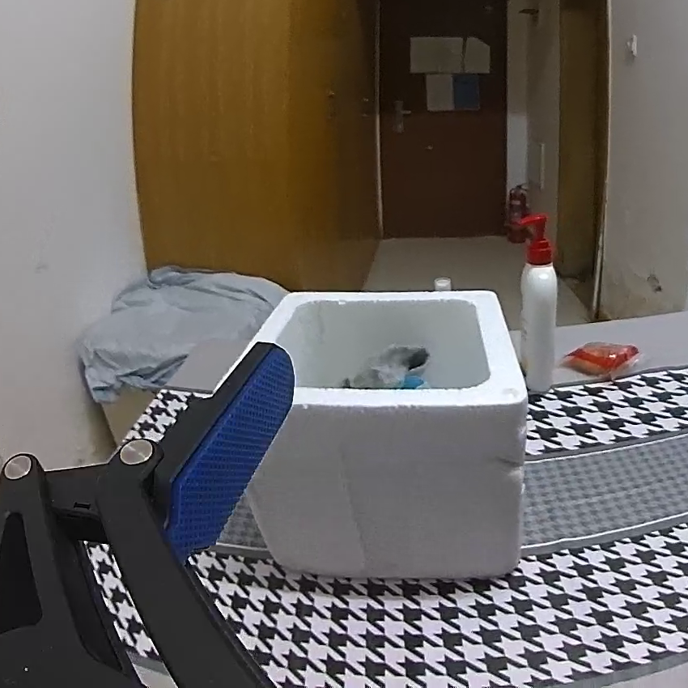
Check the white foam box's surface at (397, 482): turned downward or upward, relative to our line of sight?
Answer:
down
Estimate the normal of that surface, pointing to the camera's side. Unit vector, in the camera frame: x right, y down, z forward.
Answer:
[-0.16, 0.45, -0.88]
